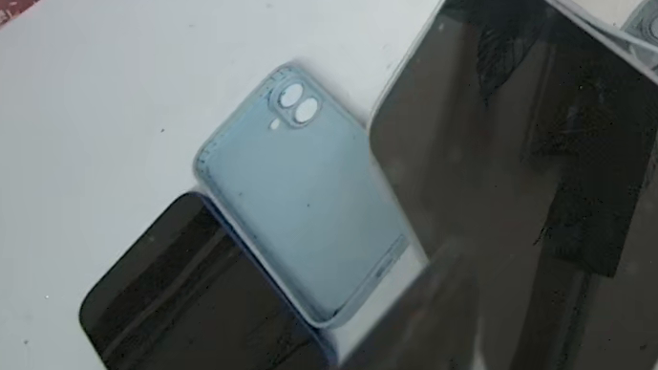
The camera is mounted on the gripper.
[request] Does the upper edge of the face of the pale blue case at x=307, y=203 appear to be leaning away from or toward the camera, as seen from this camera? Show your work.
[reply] Normal (right, down, forward): x=-0.54, y=-0.34, z=-0.77
Result: Away.
